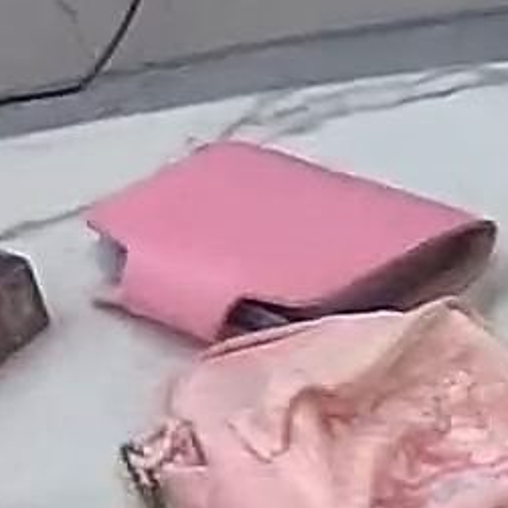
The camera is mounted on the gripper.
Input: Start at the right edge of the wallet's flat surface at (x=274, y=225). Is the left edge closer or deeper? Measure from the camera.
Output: Deeper.
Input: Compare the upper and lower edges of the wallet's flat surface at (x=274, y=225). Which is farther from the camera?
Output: Upper.
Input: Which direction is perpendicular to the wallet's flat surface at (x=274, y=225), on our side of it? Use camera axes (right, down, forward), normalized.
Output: x=-0.15, y=-0.87, z=-0.48
